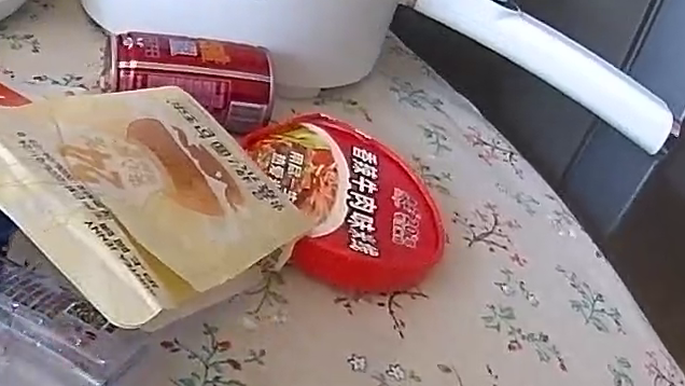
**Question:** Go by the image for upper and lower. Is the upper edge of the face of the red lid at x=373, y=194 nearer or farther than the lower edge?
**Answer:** Farther

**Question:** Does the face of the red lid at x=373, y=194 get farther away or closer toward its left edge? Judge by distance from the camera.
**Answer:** Closer

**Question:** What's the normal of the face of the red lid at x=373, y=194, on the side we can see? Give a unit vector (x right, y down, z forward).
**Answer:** (0.37, -0.70, -0.61)

